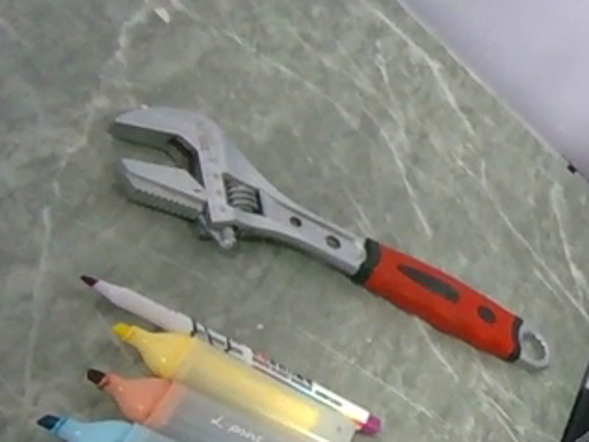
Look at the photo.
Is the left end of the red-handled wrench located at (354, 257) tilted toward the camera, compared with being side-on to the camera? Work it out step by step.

Ends: left (106, 132); right (551, 357)
Axis, right to left (right, down, forward): [-0.85, -0.49, -0.21]
Result: Yes

